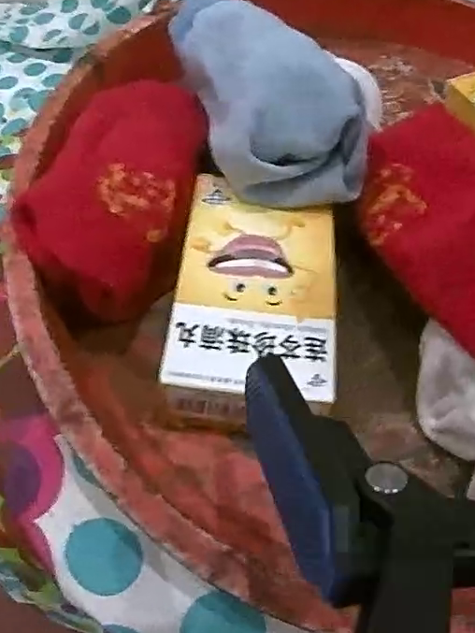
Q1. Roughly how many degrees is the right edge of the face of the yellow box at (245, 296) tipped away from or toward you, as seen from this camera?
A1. away by 7°

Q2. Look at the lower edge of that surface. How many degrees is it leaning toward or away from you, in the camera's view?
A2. toward by 34°

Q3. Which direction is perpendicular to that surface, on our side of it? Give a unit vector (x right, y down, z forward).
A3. (0.09, -0.53, -0.84)

